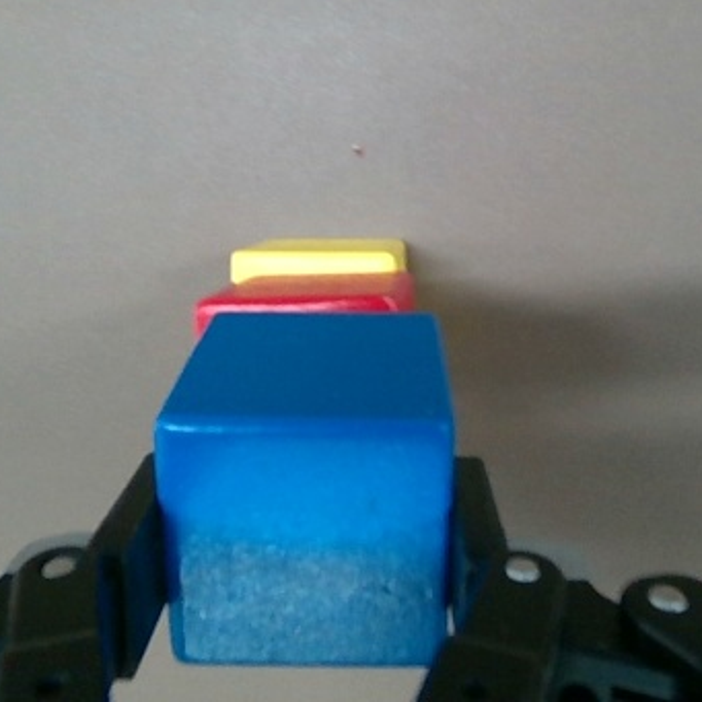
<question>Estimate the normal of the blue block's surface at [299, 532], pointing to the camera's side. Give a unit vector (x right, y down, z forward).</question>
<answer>[-0.06, 0.27, -0.96]</answer>
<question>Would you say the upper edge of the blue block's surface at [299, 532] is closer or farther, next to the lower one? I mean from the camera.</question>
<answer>closer</answer>
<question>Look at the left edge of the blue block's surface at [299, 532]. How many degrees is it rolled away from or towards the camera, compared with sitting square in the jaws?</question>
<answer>away from the camera by 3°</answer>
